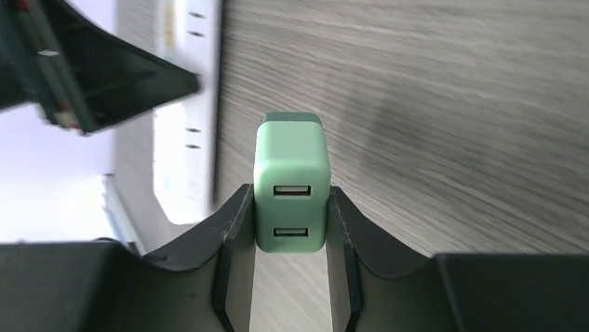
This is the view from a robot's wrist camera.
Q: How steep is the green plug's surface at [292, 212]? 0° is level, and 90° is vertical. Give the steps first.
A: Normal (right, down, forward): [0.04, 0.46, -0.89]
Up: [-0.80, 0.09, -0.60]
Result: 57°
